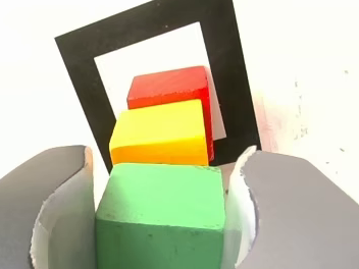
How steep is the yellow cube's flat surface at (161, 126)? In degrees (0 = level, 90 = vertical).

86°.

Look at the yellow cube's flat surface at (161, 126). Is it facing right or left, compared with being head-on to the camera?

Left.

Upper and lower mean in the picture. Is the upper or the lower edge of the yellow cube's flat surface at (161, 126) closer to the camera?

The lower edge.

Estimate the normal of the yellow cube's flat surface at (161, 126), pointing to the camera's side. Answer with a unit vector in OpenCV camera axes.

x=-0.12, y=-0.88, z=-0.46

